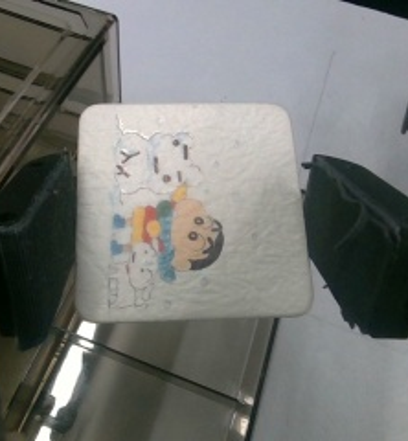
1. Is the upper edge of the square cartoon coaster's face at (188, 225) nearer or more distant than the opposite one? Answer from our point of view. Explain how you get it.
Normal (right, down, forward): [0.14, -0.19, -0.97]
Result: More distant
